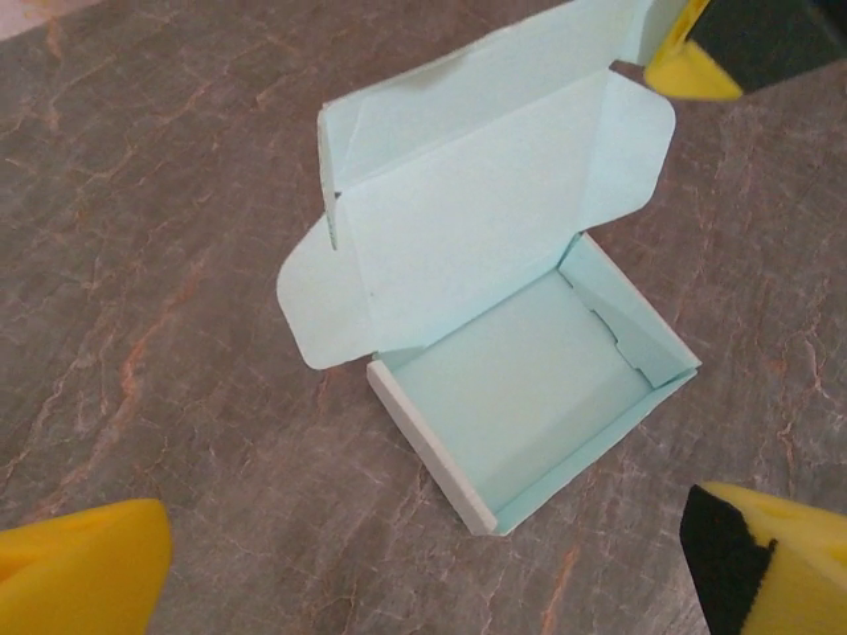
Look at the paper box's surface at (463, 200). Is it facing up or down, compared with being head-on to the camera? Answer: down
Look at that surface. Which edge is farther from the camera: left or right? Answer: right
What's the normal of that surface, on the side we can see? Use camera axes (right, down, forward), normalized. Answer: [0.55, 0.69, -0.47]
